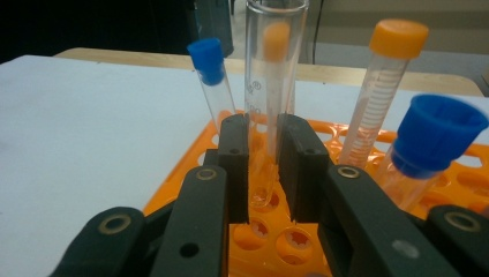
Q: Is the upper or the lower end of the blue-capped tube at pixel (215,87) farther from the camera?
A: Lower
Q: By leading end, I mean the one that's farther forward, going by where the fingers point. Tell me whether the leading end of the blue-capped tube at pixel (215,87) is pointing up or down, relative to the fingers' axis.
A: Down
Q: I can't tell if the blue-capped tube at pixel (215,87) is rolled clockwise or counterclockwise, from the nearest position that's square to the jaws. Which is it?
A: Counterclockwise
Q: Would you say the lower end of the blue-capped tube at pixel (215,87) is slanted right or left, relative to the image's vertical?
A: Right
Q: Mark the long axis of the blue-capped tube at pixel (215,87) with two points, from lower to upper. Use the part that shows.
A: (227,130) and (202,39)
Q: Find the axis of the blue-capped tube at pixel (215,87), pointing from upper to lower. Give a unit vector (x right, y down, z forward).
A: (0.18, 0.75, 0.63)
